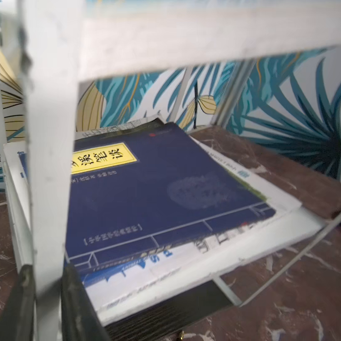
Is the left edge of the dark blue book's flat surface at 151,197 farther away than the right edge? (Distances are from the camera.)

No

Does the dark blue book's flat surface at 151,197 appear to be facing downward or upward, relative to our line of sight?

Up

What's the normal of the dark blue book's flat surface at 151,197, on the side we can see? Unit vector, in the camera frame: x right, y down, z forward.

x=0.32, y=-0.74, z=-0.59

